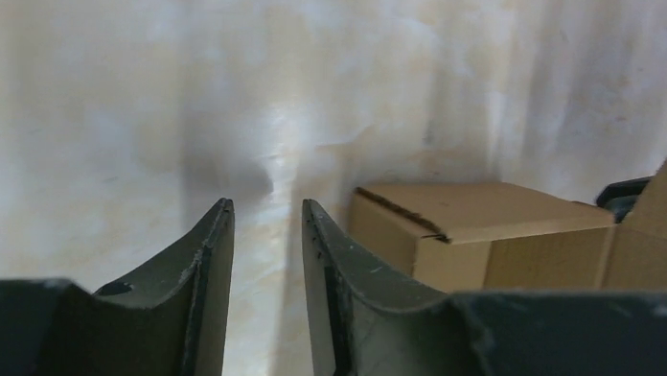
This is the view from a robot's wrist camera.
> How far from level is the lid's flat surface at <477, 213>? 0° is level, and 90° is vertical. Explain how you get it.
Normal (right, down, forward): [0.12, -0.95, -0.28]
Up: [0.48, 0.27, -0.83]
Result: 88°
